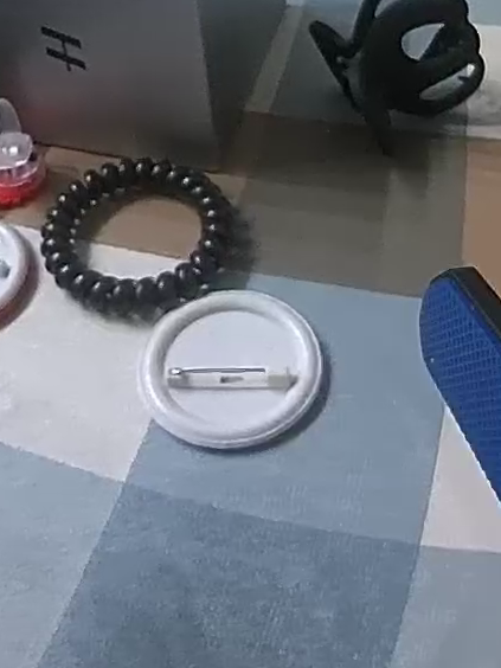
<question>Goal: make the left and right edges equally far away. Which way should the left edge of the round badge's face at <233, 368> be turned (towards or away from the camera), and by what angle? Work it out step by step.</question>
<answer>Normal (right, down, forward): [-0.07, -0.55, -0.83]
Result: Turn it towards the camera by 5 degrees.</answer>
